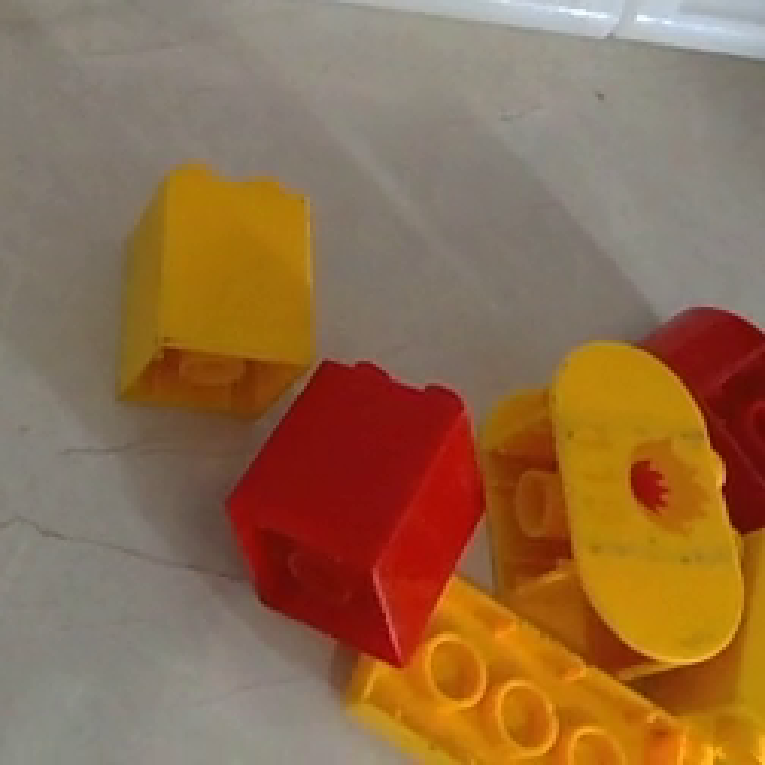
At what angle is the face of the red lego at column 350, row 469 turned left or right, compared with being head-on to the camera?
6° left
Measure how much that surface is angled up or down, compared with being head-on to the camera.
36° up
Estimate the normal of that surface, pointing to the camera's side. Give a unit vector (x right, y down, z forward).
(-0.07, -0.63, -0.77)
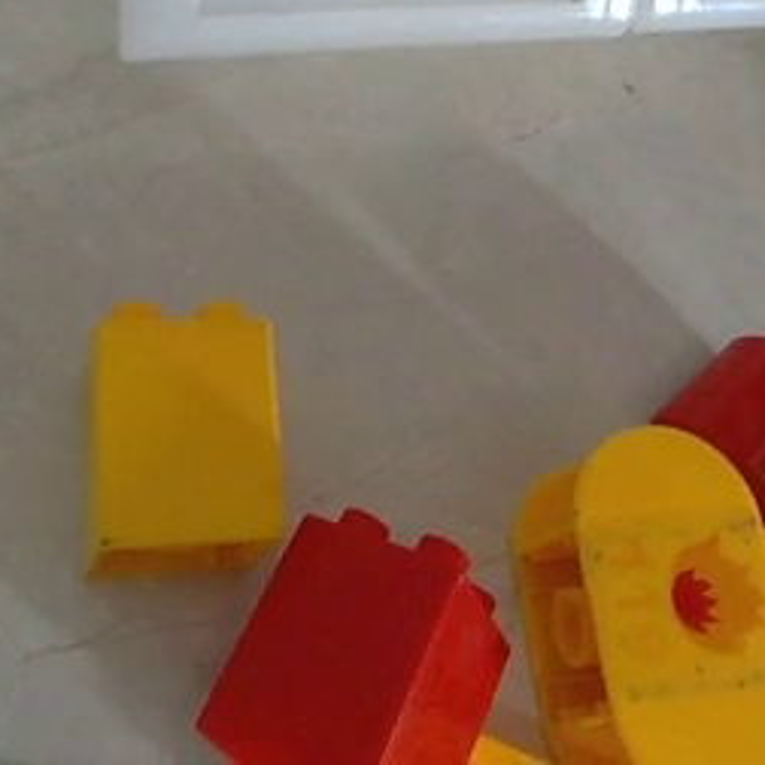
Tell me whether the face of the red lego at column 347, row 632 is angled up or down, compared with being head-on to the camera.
Up
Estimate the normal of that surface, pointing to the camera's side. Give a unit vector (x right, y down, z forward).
(-0.23, -0.52, -0.82)
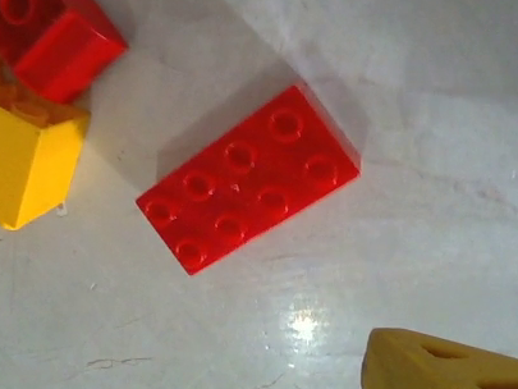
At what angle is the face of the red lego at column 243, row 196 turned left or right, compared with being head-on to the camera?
13° left
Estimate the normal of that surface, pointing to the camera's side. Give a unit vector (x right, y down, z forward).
(-0.18, 0.28, -0.94)
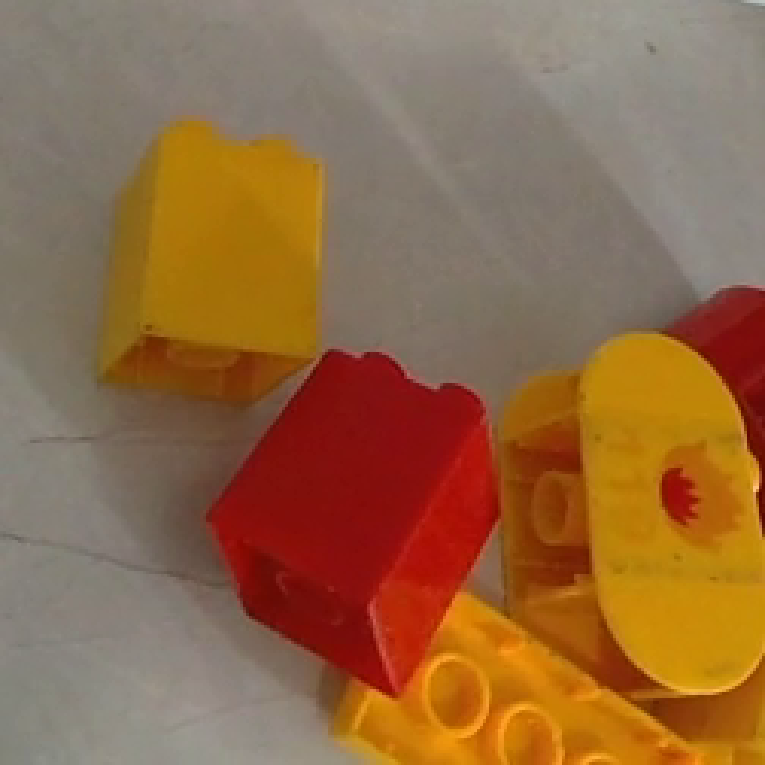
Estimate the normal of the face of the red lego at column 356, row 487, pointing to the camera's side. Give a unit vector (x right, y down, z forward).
(-0.06, -0.57, -0.82)
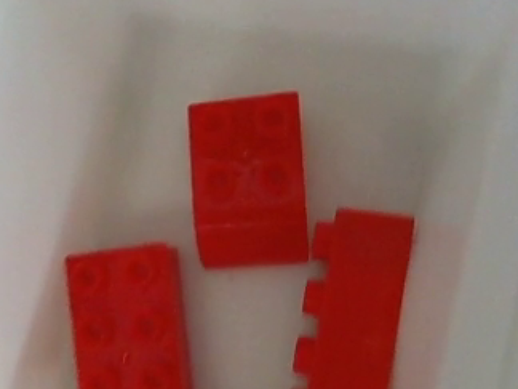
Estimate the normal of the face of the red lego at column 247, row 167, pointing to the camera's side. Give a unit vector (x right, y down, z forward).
(-0.04, -0.10, -0.99)
